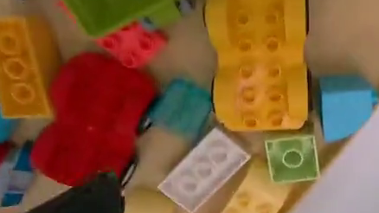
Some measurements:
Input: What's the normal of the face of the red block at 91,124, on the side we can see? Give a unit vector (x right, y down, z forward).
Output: x=-0.31, y=0.30, z=-0.90
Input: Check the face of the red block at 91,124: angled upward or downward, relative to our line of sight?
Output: down
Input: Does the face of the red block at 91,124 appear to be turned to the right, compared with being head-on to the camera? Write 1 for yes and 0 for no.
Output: 0
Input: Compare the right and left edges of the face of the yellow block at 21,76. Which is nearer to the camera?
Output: right
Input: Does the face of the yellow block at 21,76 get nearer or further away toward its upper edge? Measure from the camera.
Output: nearer
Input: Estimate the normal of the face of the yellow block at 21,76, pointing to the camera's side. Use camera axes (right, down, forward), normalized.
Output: x=-0.29, y=0.34, z=-0.90
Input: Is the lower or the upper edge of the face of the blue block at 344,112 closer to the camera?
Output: upper
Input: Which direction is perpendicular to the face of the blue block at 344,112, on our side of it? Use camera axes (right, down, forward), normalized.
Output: x=-0.29, y=0.35, z=-0.89
